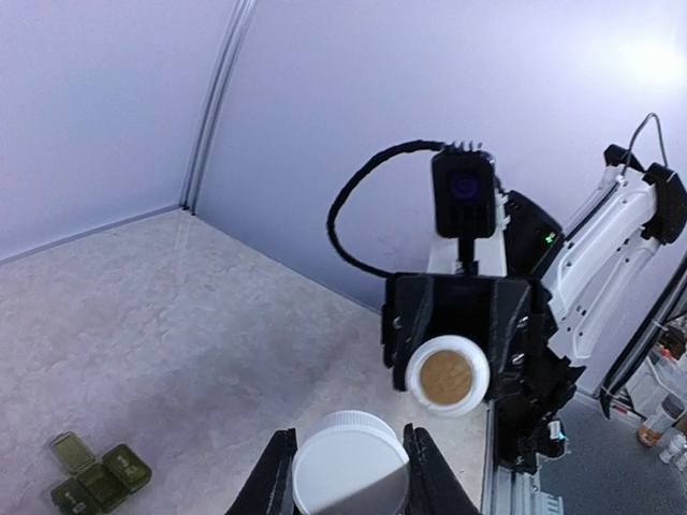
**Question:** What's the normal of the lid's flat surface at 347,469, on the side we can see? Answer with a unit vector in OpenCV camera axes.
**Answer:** x=0.00, y=-0.34, z=-0.94

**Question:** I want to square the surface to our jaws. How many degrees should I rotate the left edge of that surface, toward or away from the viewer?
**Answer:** Turn it 1 degree away from the viewer.

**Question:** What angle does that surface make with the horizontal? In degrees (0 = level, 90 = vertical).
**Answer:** 49 degrees.

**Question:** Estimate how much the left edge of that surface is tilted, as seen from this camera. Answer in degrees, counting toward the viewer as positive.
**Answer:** 0

